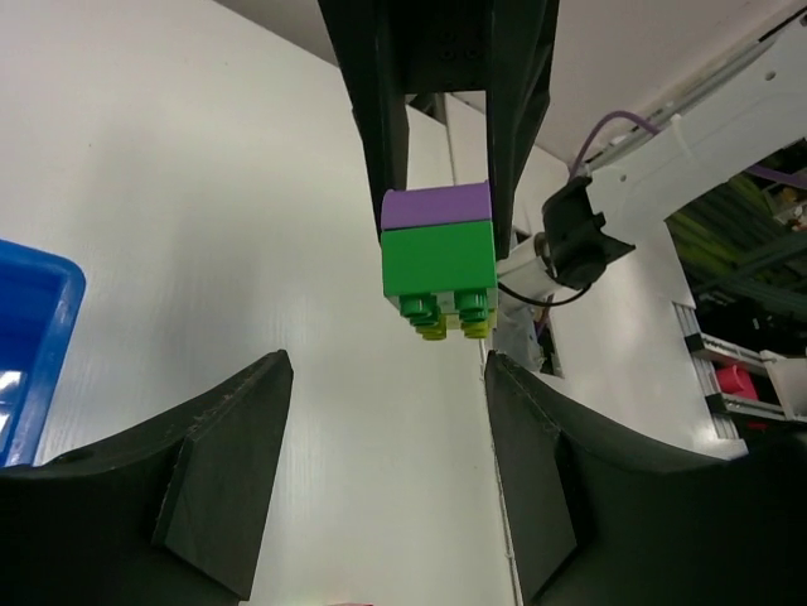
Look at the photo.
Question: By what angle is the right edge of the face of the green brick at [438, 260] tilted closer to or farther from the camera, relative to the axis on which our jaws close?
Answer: 10 deg closer to the camera

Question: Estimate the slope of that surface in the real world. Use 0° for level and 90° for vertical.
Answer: 46 deg

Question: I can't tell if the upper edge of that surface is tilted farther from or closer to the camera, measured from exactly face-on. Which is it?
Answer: Farther from the camera

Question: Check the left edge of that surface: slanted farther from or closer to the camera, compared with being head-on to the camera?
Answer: Farther from the camera

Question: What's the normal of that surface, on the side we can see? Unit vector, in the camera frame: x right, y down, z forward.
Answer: (-0.19, -0.48, -0.86)

